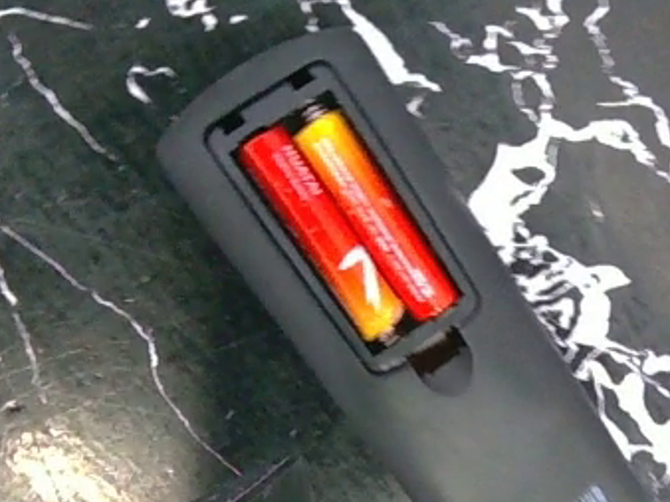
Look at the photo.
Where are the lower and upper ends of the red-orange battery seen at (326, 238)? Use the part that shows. (393, 332) and (253, 137)
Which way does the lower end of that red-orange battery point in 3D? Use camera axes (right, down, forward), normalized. [0.57, 0.82, 0.04]
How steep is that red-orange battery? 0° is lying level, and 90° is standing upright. 2 deg
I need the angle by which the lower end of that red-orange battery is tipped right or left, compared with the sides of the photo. 36 deg right
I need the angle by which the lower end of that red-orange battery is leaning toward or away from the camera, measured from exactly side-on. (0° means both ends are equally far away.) 2 deg away
